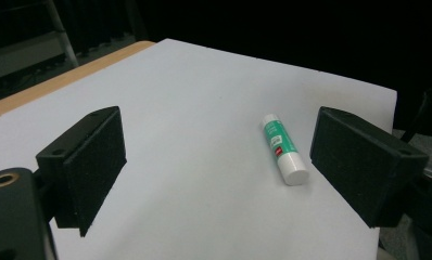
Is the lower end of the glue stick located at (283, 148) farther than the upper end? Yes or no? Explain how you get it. Ends: lower (301, 184); upper (266, 115)
Axis, upper to lower (right, down, forward): x=0.14, y=0.64, z=-0.75
Result: no
